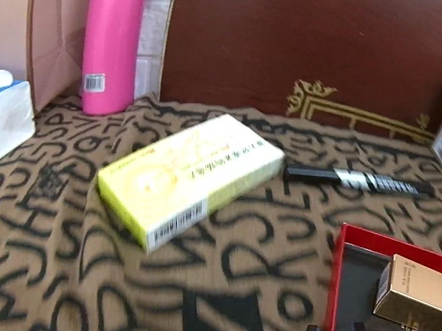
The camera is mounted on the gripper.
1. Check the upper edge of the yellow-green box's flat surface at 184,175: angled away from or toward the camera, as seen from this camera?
Away
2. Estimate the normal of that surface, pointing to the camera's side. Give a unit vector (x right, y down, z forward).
(0.09, -0.75, -0.65)
